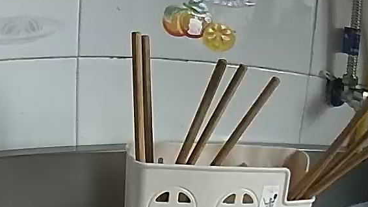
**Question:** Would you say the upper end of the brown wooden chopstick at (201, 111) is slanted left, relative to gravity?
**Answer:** No.

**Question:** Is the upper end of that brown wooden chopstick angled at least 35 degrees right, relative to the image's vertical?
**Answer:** No.

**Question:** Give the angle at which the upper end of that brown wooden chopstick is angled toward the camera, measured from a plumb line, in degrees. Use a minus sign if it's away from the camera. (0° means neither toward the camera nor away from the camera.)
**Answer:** 12

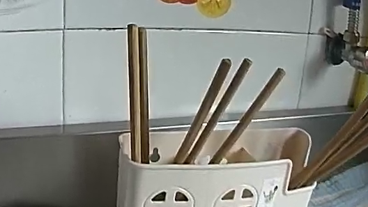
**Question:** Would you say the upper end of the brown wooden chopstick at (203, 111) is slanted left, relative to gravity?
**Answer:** No.

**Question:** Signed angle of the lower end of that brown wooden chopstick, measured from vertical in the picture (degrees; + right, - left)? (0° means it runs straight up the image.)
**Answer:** -26

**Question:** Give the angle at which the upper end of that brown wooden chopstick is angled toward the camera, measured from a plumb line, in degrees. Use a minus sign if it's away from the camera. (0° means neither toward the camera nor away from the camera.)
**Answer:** 10

